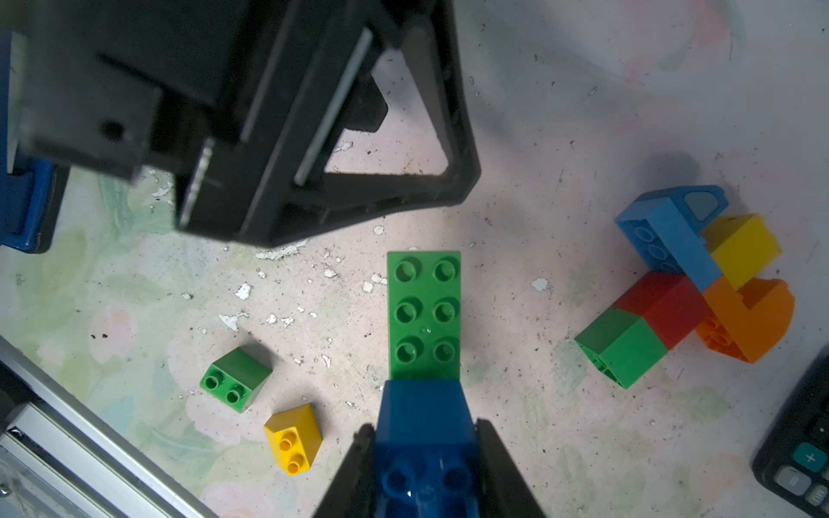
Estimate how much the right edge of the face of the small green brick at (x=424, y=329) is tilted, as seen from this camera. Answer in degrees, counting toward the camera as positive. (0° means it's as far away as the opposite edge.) -6
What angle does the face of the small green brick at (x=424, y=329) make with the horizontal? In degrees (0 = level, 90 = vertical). 5 degrees
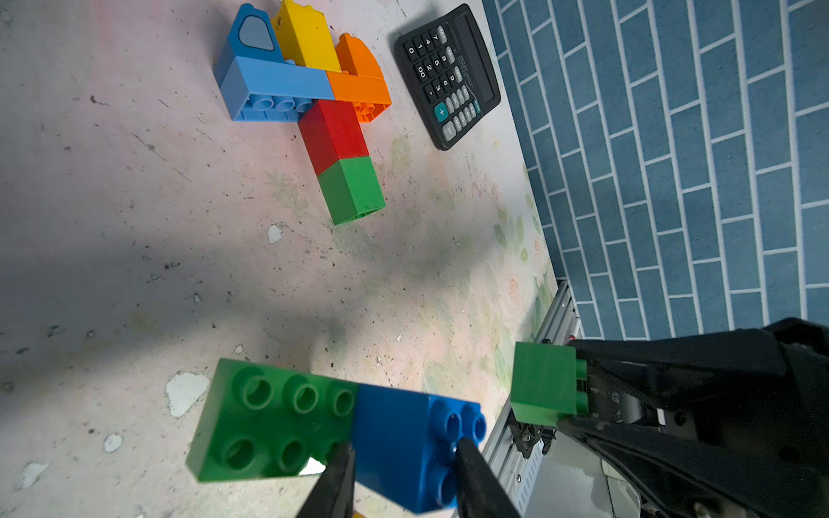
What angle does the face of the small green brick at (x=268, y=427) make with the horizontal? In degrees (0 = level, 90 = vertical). 2 degrees
